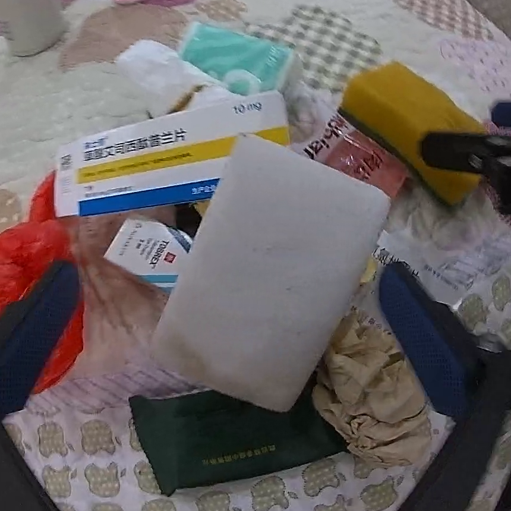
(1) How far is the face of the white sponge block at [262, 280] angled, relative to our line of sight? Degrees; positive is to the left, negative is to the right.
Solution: 1
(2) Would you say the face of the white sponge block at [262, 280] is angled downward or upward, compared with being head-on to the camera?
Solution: down
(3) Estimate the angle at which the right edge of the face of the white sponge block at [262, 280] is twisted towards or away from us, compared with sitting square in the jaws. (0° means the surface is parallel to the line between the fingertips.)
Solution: towards by 7°
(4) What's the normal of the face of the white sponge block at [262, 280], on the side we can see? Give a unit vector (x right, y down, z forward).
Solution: [-0.04, 0.12, -0.99]
